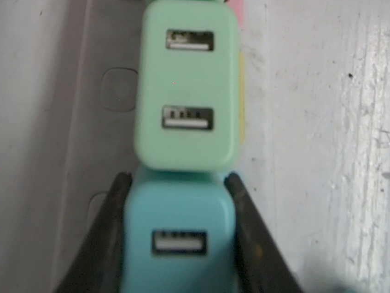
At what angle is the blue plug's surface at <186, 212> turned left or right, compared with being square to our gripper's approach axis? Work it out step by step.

Normal (right, down, forward): (0.04, 0.18, -0.98)
Fingers: (-0.06, -0.75, 0.65)
Result: 2° left

